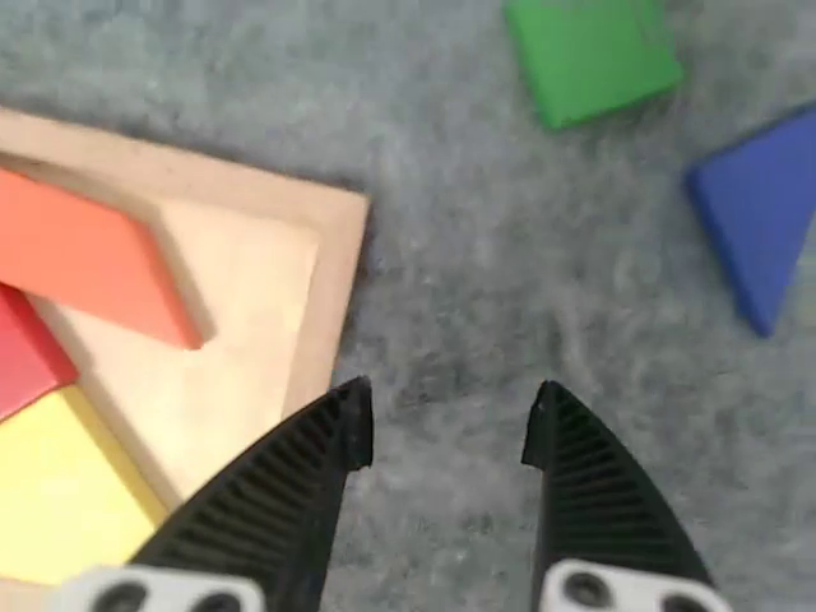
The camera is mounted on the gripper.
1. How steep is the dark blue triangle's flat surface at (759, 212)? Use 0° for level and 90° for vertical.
1°
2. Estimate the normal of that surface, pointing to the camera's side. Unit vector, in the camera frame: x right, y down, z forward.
(0.06, 0.03, -1.00)
